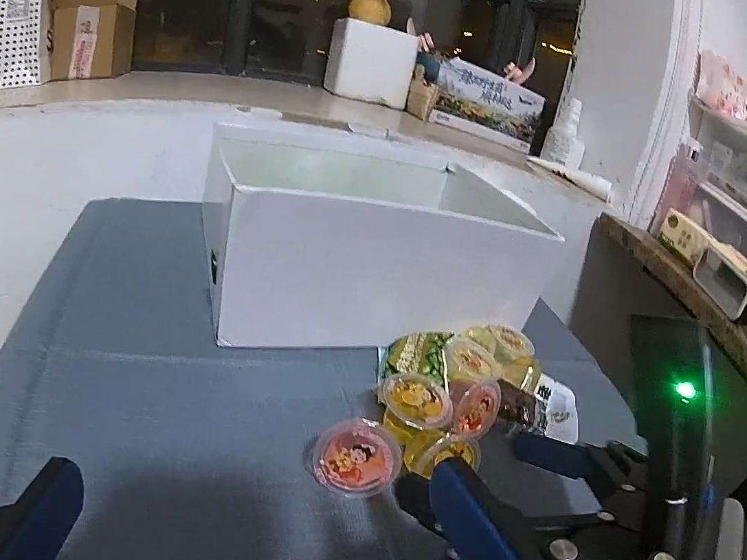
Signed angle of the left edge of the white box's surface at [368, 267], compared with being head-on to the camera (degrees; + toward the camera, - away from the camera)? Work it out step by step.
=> Normal (right, down, forward): x=0.35, y=0.54, z=-0.76
Result: 24
